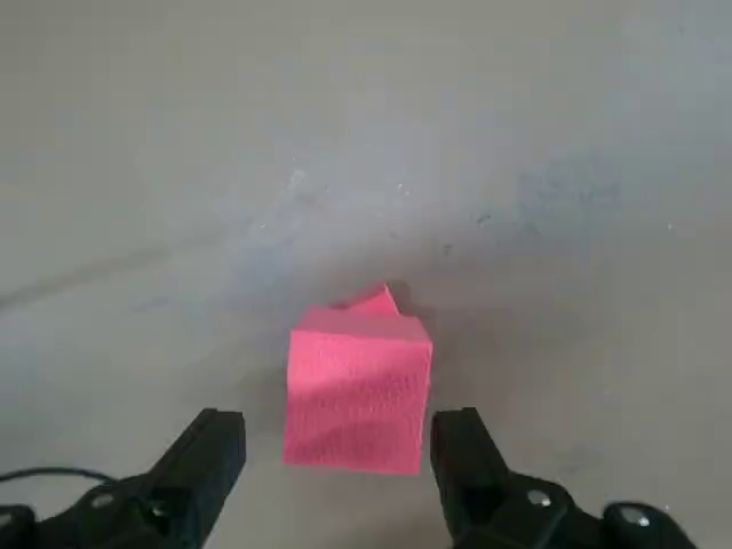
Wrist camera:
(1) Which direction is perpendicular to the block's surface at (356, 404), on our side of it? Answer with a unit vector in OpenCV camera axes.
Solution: x=-0.02, y=0.05, z=-1.00
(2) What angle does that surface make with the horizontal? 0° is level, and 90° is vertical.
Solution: 2°
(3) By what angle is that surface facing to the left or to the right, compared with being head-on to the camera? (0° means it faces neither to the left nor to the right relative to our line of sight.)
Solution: Left by 2°
